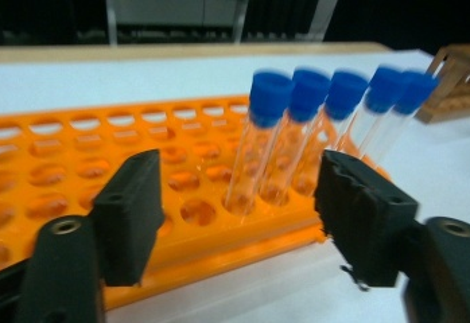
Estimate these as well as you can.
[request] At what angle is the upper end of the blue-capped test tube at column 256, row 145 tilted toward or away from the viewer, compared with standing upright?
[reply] Toward by 2 degrees.
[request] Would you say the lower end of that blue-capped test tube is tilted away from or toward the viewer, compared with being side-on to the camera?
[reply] Away.
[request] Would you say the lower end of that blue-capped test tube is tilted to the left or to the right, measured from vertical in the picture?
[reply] Left.
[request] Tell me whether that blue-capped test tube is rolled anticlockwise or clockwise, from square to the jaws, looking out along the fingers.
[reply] Clockwise.
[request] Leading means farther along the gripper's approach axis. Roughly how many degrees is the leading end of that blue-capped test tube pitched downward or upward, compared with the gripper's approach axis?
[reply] Down by 64 degrees.
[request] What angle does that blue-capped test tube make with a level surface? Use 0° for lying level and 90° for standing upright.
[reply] 88 degrees.
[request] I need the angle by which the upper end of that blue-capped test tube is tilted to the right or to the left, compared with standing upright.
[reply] Right by 1 degree.
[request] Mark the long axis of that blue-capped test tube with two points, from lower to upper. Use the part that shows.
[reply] column 234, row 213 and column 279, row 74
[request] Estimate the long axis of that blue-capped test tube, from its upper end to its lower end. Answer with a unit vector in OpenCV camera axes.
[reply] [-0.19, 0.72, 0.67]
